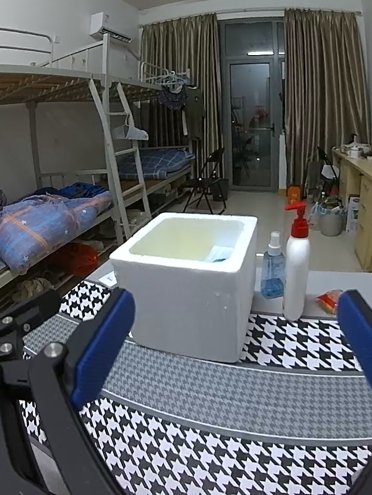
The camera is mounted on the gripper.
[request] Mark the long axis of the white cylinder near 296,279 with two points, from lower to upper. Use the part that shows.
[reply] 292,321 and 299,236
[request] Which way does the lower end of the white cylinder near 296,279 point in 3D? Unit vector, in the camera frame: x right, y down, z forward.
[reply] x=0.07, y=0.93, z=0.36
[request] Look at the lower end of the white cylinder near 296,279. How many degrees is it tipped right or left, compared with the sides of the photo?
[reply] left by 5°
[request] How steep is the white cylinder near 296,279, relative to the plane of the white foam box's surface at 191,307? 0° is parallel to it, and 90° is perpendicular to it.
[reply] 5°
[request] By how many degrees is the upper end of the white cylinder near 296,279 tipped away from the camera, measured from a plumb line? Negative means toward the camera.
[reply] 4
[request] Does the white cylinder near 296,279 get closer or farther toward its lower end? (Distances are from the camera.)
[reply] farther
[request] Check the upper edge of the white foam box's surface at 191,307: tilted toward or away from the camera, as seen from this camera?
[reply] toward
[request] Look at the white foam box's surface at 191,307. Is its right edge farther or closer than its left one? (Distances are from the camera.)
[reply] closer
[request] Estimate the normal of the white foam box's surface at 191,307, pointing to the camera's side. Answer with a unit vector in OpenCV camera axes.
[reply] x=-0.34, y=0.44, z=-0.83
